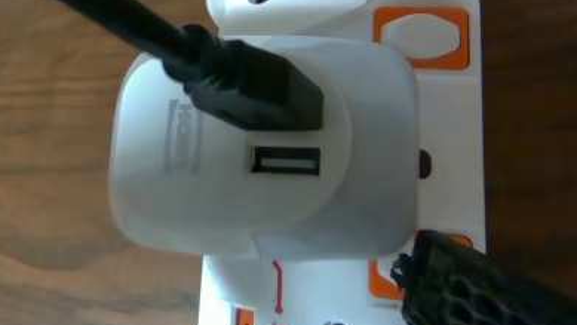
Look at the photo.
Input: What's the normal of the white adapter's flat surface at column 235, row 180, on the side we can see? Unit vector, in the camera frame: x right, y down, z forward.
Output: (-0.21, -0.07, -0.98)
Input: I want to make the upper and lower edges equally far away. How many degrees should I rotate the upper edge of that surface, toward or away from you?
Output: turn it toward me by 2 degrees
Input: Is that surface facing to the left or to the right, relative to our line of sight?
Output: left
